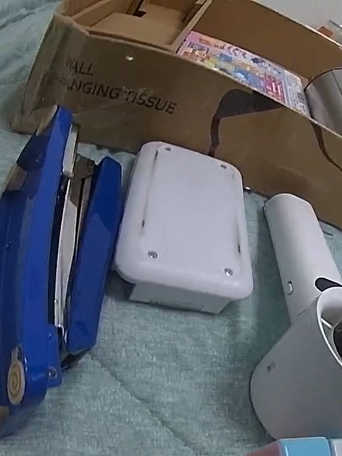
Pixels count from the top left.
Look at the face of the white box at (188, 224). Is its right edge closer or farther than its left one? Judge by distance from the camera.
Farther.
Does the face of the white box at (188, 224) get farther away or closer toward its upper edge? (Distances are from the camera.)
Farther away.
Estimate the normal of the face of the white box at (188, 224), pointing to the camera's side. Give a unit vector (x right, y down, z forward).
(0.32, -0.68, -0.66)
